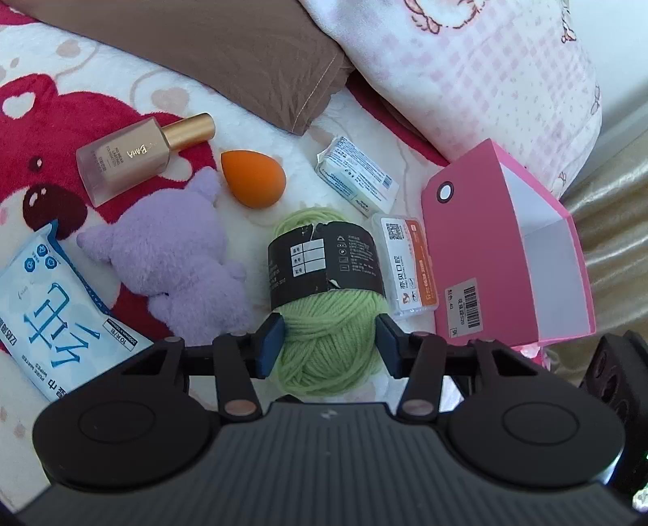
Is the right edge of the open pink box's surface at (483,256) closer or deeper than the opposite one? closer
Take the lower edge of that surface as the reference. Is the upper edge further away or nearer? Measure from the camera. further away
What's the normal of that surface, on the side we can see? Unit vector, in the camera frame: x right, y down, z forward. [-0.87, -0.19, -0.45]
